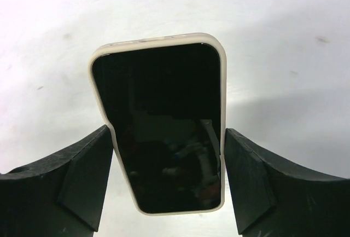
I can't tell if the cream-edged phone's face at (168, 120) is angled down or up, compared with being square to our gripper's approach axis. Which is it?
Up.

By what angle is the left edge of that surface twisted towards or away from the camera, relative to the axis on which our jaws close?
1° towards.

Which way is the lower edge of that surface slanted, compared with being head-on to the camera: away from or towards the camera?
Away.

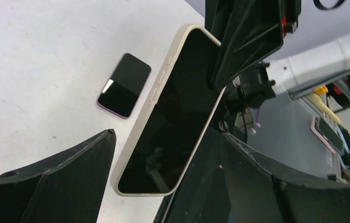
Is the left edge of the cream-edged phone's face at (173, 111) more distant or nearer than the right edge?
Nearer.

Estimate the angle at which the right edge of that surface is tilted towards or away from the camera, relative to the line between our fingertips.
38° away.

